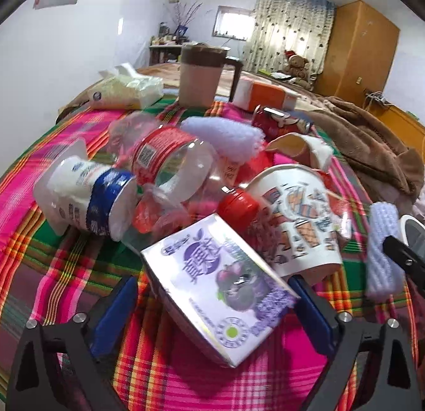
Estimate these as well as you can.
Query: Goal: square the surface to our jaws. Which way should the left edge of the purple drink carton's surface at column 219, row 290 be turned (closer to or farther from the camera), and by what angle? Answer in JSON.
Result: {"turn": "farther", "degrees": 7}
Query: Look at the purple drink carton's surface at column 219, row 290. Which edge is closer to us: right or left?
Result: the left edge
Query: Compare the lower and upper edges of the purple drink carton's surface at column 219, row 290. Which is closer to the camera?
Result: the lower edge
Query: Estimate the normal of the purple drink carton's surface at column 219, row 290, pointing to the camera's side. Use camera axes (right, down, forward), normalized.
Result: [0.13, -0.70, -0.70]
